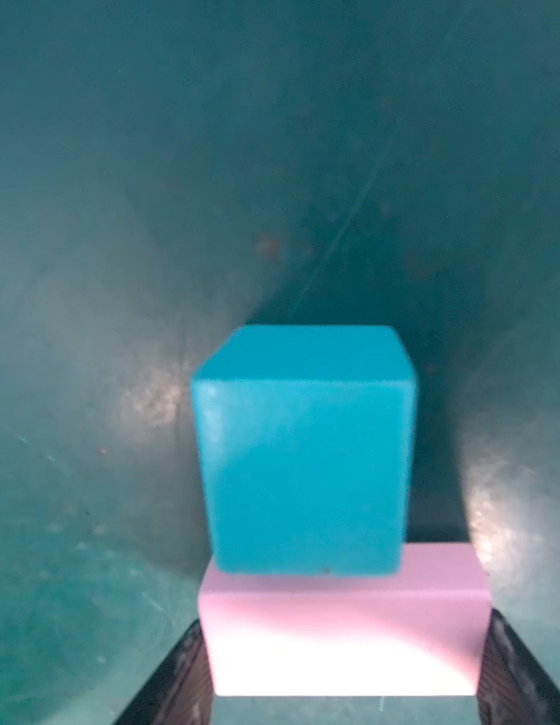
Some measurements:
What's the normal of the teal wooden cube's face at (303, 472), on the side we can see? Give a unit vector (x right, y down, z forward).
x=-0.15, y=0.28, z=-0.95
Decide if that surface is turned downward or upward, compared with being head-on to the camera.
Down.
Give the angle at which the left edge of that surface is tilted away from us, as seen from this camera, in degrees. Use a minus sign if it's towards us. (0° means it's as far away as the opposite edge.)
6
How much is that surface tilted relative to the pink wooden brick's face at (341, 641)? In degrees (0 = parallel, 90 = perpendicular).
1°.
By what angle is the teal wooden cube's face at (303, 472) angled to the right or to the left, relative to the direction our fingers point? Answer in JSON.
{"direction": "left", "degrees": 2}
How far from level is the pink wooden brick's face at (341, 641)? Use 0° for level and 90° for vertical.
2°.
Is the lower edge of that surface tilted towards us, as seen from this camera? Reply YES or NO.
NO
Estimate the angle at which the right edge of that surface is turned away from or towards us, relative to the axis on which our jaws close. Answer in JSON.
{"direction": "towards", "degrees": 1}
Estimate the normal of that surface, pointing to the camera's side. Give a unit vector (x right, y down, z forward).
x=-0.14, y=0.29, z=-0.95
